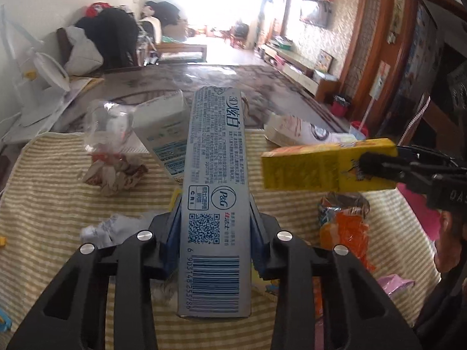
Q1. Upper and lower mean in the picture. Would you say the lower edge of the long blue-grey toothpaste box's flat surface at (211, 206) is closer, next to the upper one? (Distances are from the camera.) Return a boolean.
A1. True

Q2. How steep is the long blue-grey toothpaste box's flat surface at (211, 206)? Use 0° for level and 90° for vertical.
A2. 19 degrees

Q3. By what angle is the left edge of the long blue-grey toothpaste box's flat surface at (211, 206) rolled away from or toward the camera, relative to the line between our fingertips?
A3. Away by 2 degrees

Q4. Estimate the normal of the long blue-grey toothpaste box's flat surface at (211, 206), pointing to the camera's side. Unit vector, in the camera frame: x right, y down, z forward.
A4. x=0.06, y=-0.40, z=-0.91

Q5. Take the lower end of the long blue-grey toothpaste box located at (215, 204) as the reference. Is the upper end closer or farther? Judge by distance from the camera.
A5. Farther

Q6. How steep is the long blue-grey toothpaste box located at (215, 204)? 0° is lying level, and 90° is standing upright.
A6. 18 degrees

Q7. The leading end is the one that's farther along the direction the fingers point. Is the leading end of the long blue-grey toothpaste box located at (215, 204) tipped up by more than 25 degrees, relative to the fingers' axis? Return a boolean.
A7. True

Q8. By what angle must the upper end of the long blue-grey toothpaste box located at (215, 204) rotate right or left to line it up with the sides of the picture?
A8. Turn it left by 1 degree

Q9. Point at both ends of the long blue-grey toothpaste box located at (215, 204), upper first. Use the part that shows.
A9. (217, 86) and (213, 320)

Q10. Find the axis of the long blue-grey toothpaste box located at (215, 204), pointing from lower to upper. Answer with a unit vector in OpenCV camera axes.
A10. x=-0.03, y=-0.92, z=0.40

